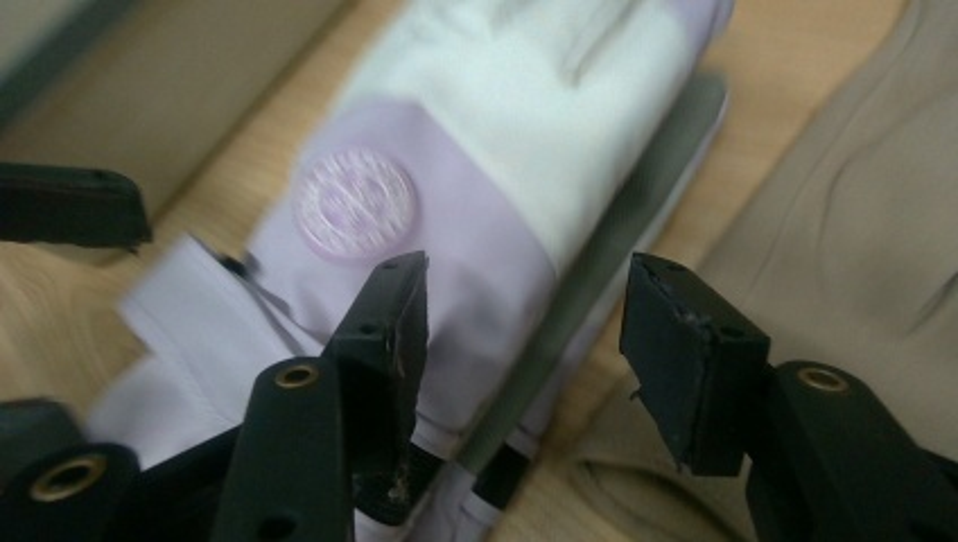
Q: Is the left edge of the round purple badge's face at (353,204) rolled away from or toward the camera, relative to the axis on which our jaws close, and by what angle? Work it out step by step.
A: Normal (right, down, forward): (0.09, -0.03, -1.00)
Line between the fingertips: (1.00, 0.01, 0.01)
Result: 5 degrees toward the camera.
